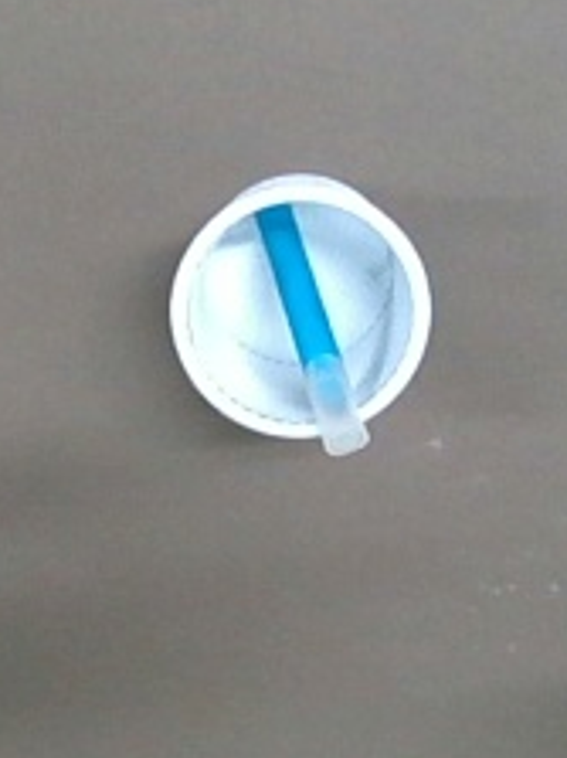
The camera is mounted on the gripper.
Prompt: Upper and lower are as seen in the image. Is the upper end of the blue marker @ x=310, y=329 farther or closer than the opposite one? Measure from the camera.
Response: farther

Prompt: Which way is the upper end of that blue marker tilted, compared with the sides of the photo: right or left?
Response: left

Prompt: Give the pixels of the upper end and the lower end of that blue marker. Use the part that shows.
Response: x=272, y=205 and x=348, y=453

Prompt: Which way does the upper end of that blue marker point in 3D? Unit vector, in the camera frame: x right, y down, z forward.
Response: [-0.22, -0.77, 0.60]

